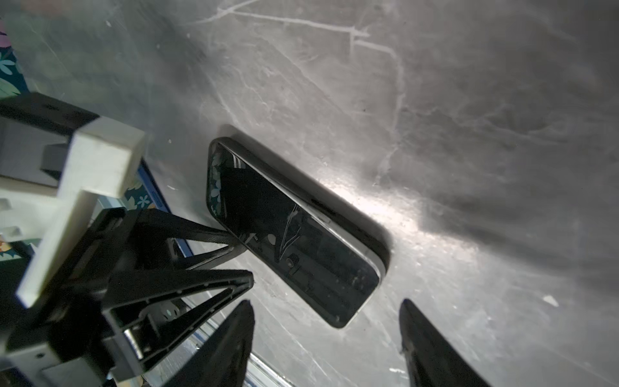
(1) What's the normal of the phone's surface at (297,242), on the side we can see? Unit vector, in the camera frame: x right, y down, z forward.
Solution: x=-0.51, y=0.29, z=-0.81
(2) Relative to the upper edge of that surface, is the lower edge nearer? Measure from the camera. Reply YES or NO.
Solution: NO
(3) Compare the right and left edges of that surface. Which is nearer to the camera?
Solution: The right edge
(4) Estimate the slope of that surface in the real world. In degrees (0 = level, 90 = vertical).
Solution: 4°
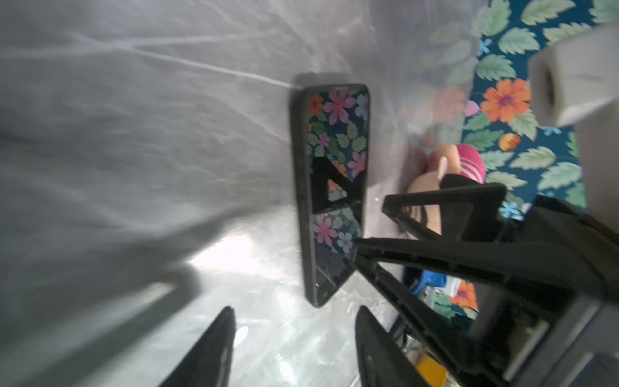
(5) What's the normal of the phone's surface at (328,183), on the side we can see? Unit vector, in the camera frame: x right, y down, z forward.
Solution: x=0.68, y=0.21, z=-0.70
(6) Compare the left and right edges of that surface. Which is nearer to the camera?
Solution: The left edge
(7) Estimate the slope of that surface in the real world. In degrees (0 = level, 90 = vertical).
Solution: 6°
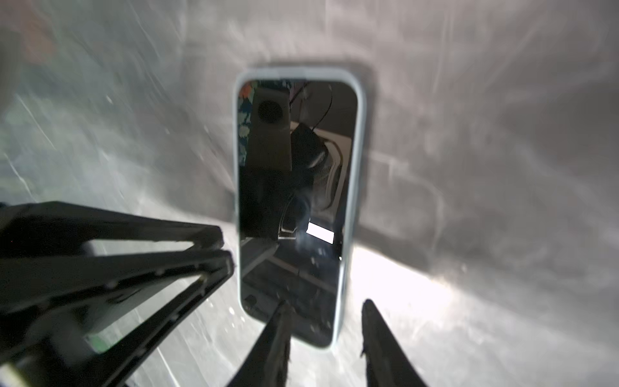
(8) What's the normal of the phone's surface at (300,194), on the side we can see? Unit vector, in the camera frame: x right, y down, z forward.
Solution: x=-0.41, y=0.21, z=-0.89
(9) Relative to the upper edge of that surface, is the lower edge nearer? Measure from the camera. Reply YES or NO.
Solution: NO
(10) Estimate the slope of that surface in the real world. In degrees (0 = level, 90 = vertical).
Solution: 0°
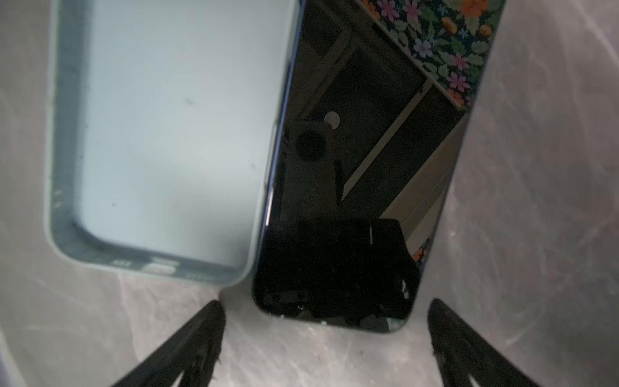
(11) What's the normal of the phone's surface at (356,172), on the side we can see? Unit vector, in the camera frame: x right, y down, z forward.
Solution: x=0.04, y=0.18, z=-0.98
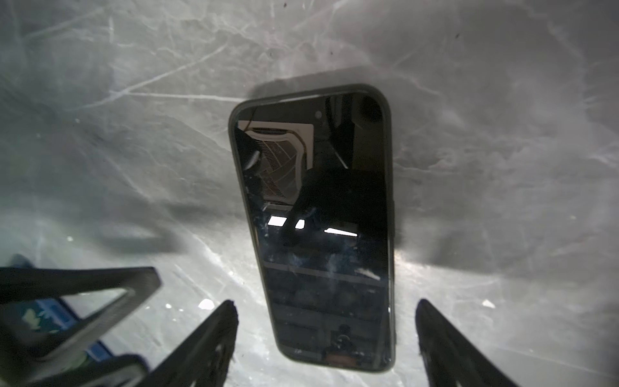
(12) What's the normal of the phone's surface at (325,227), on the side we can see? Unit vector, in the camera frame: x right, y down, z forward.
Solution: x=-0.23, y=0.32, z=-0.92
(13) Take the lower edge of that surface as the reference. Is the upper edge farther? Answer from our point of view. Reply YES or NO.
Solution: NO
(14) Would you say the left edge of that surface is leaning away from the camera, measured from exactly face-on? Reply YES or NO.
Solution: YES
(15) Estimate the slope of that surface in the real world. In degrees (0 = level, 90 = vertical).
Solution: 2°
